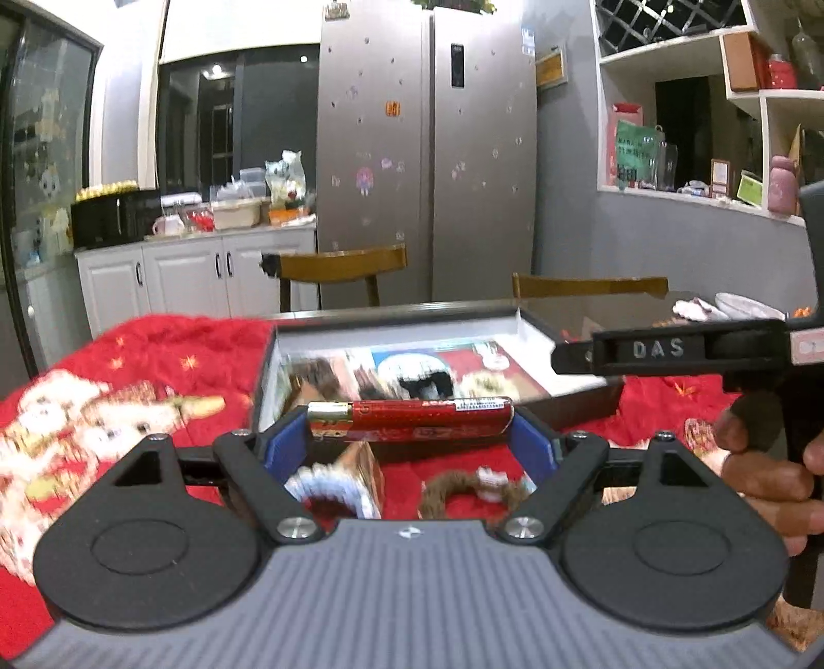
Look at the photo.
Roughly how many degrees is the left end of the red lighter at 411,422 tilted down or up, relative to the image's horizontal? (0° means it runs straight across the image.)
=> Down by 1°.
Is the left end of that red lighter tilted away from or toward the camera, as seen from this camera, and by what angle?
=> Toward the camera by 6°.
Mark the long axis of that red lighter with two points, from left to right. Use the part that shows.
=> 307,421 and 515,418
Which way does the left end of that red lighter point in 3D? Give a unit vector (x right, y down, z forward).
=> x=-1.00, y=-0.01, z=-0.10
